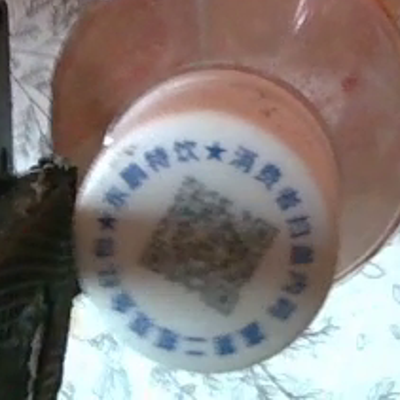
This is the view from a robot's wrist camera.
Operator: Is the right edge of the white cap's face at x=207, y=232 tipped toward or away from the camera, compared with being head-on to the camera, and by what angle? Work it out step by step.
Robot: Normal (right, down, forward): x=-0.17, y=0.45, z=-0.88
Result: toward the camera by 10°
